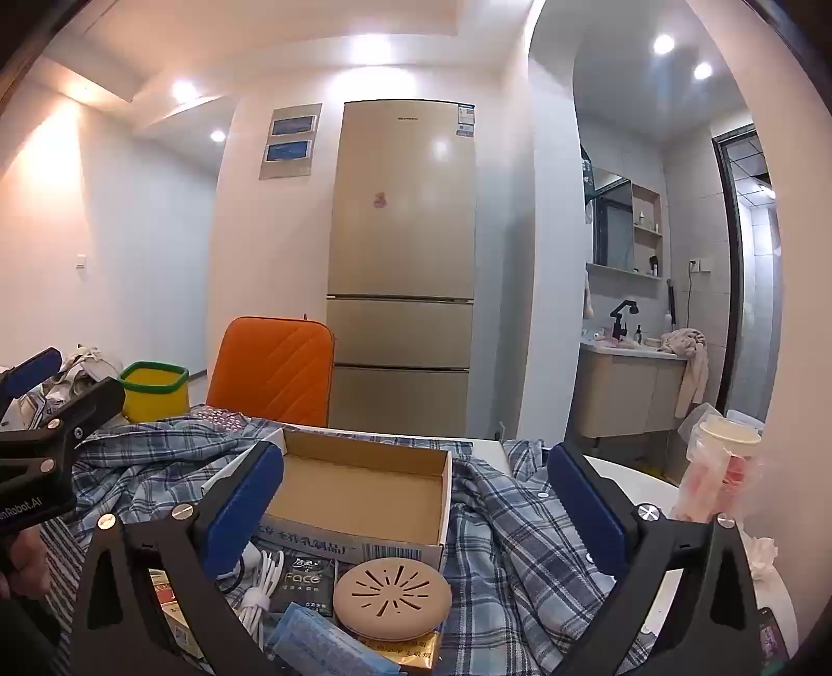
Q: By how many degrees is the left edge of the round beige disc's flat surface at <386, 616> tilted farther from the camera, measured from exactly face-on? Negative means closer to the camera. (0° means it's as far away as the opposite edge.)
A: 5
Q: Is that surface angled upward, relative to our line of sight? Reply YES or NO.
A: YES
